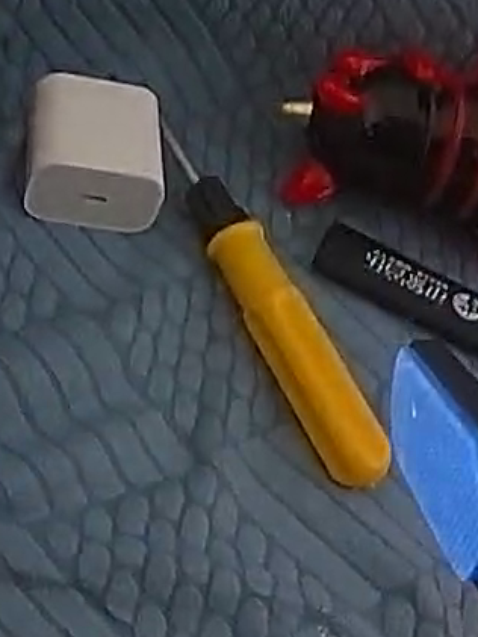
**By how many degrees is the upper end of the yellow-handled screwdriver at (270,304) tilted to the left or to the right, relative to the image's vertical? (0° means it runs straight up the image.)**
To the left by 30°

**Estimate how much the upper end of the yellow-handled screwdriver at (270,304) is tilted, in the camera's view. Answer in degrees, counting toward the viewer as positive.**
-21

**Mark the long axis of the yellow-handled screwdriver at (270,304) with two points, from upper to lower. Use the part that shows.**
(166,124) and (375,483)

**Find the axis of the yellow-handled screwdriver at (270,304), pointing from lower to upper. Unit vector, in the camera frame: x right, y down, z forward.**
[-0.46, -0.82, 0.35]

